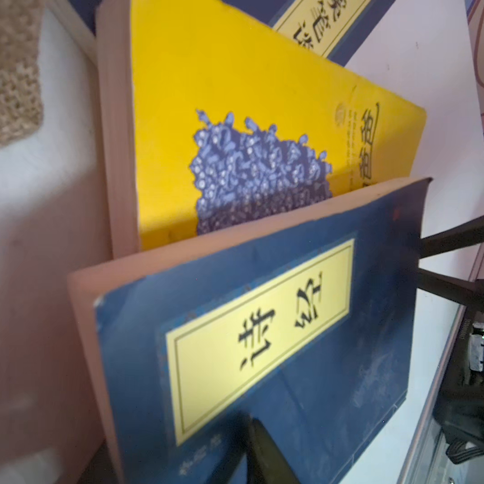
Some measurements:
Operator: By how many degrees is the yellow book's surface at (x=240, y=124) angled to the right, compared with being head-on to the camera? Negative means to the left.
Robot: 49
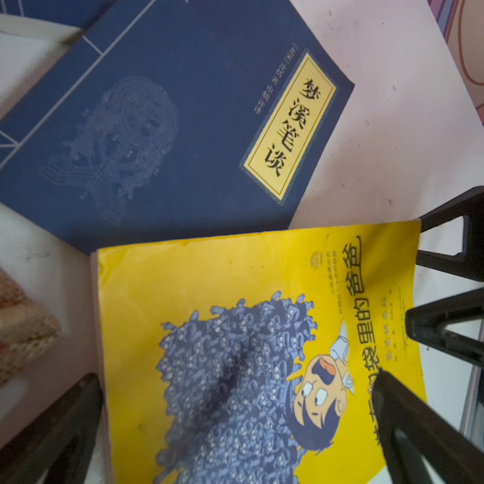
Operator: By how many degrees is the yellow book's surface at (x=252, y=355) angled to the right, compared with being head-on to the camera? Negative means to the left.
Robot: 36
